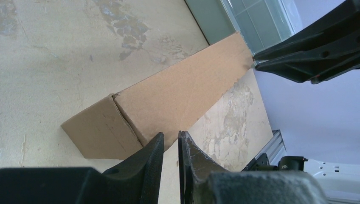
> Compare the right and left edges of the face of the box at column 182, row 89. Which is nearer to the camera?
the left edge
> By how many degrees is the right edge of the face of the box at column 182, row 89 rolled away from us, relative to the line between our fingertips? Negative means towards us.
36
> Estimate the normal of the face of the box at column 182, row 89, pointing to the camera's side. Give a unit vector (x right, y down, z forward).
[0.59, -0.31, -0.74]
